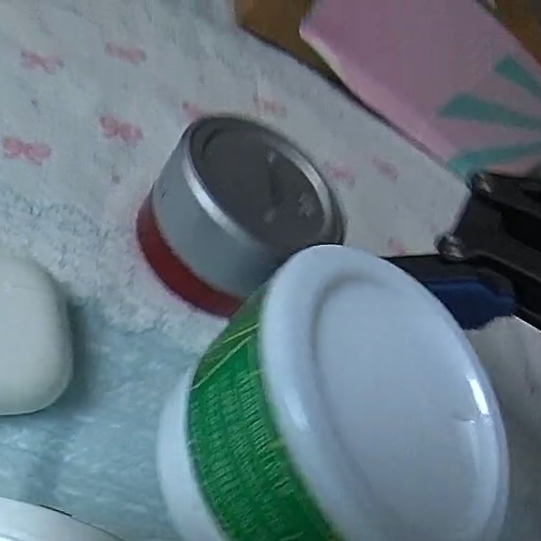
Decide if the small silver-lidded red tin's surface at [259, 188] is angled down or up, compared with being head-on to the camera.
Up.
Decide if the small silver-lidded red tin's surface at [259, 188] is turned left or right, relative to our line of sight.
Right.
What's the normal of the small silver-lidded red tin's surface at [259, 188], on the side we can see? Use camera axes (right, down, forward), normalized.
[0.53, -0.46, -0.72]
